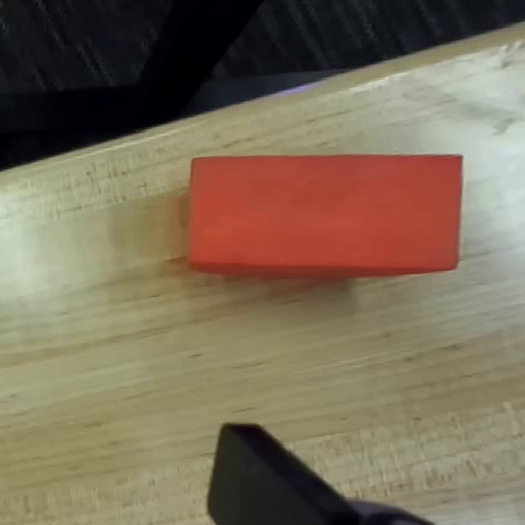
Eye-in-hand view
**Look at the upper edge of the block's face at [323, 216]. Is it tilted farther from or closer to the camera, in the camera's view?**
Farther.

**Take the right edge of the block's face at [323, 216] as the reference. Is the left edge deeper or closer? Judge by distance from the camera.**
Closer.

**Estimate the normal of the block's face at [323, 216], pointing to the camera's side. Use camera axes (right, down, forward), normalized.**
[0.27, -0.12, -0.96]

